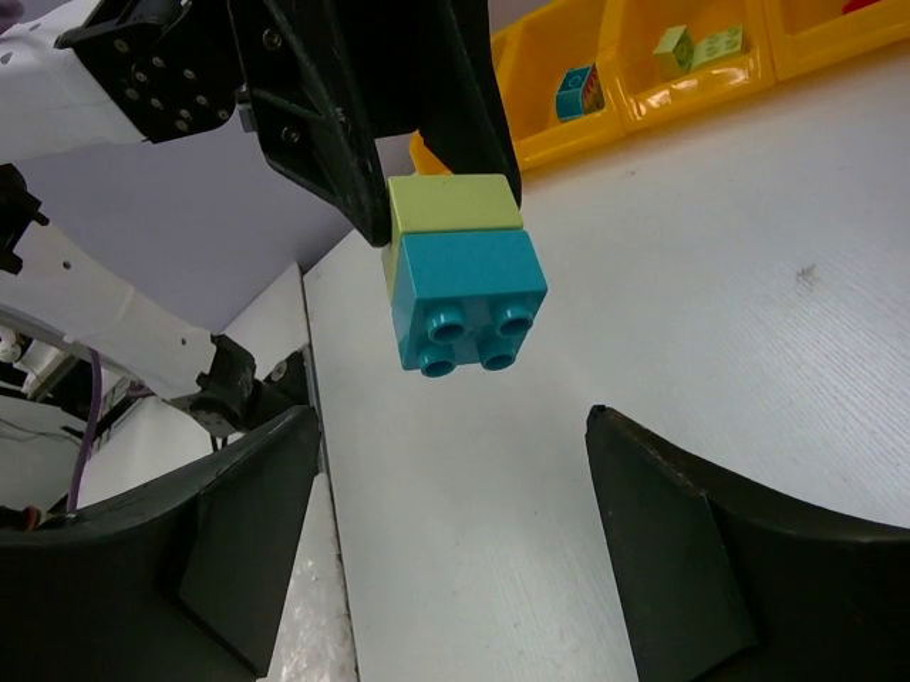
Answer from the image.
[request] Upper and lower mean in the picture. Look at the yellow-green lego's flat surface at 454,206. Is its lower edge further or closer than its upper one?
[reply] Closer
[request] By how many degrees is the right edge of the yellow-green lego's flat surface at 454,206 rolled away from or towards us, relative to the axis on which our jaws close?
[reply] 11° away
